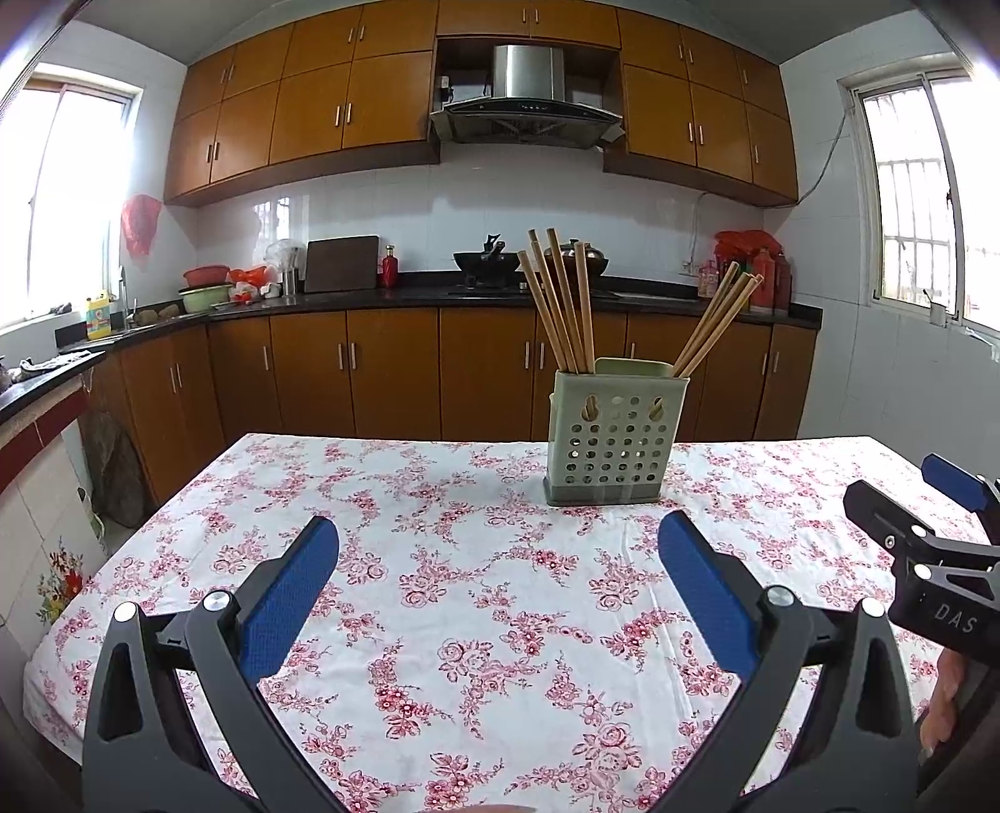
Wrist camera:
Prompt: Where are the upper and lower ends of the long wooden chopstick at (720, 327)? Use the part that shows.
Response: (758, 274) and (680, 380)

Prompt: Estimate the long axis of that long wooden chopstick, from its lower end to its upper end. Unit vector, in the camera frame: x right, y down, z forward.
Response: x=0.39, y=-0.70, z=-0.60

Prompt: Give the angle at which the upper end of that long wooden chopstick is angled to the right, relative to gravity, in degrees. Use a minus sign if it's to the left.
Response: 29

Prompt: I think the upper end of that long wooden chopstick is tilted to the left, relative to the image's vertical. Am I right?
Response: nope

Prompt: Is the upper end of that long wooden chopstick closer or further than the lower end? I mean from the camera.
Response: closer

